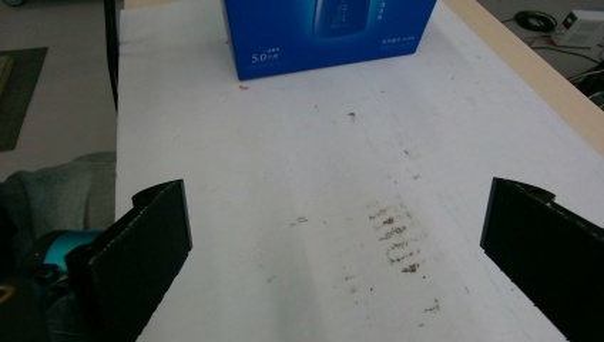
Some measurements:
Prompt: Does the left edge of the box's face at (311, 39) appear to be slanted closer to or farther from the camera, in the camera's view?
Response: Closer.

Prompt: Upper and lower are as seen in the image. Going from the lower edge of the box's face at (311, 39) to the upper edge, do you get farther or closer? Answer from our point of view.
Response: Closer.

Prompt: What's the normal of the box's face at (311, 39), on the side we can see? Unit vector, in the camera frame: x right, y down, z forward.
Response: (0.27, 0.81, -0.53)

